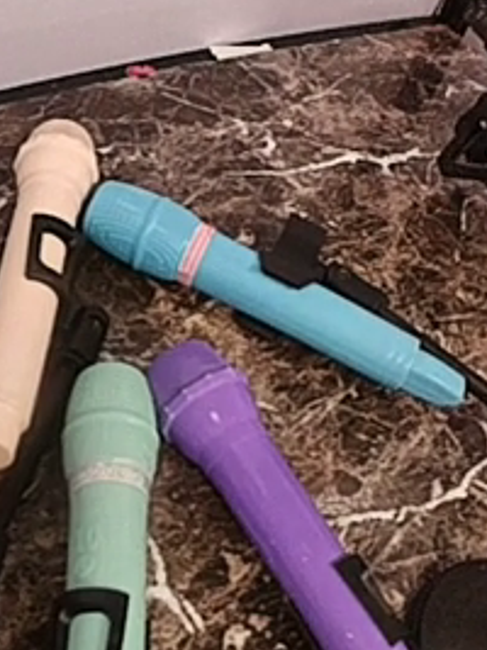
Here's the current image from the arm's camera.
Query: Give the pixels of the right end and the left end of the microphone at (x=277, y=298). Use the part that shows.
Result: (x=463, y=398) and (x=87, y=205)
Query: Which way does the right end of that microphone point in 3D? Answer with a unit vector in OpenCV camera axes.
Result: x=0.89, y=0.45, z=-0.01
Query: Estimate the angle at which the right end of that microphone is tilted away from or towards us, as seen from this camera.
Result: away by 1 deg
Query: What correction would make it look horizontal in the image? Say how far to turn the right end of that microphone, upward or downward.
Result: turn it up by 27 deg
